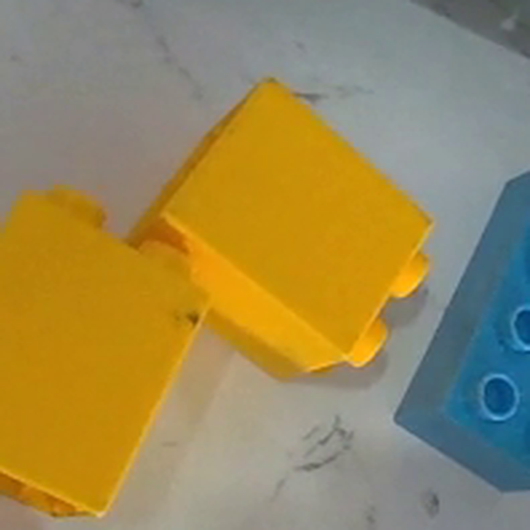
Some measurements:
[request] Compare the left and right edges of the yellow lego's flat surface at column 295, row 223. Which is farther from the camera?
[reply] the right edge
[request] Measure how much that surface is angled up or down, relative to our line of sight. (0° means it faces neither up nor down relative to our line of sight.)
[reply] 16° up
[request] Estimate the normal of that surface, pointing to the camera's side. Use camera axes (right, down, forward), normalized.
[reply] [0.36, -0.21, -0.91]
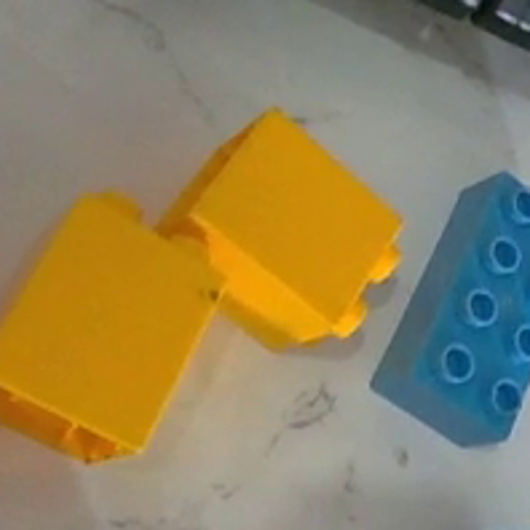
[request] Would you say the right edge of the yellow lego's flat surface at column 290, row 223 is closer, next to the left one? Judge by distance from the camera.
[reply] no
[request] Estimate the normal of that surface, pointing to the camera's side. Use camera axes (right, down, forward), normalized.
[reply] [0.40, -0.23, -0.89]
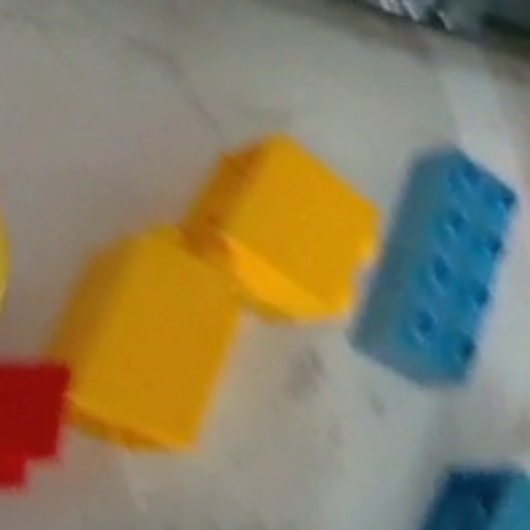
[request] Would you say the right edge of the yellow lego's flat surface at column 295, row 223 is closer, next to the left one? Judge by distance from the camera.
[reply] no
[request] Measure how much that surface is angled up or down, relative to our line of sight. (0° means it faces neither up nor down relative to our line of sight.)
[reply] 9° up
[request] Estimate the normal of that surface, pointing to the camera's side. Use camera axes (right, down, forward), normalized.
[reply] [0.50, -0.11, -0.86]
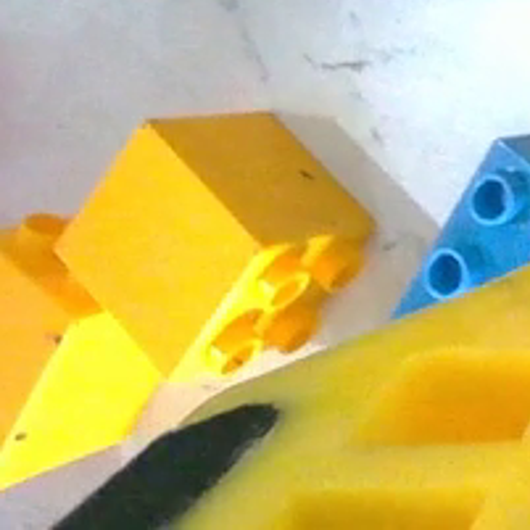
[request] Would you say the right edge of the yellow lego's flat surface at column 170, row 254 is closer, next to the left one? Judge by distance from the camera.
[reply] yes
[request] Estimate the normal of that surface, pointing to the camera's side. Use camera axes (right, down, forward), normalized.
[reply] [-0.67, 0.12, -0.73]
